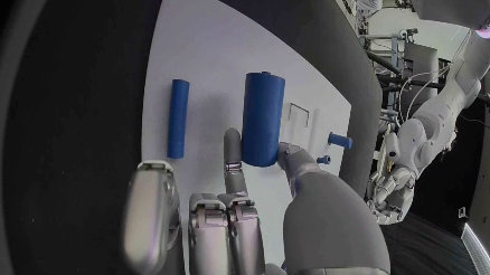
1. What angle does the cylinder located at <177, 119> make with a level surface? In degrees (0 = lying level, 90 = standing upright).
0 degrees.
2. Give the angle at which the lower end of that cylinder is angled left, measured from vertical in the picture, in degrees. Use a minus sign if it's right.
5
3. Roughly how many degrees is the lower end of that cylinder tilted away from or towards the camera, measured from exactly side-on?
0 degrees.
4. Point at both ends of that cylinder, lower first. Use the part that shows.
<175, 158> and <182, 79>
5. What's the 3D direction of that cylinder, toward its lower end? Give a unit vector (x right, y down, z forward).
(-0.14, 0.99, 0.04)
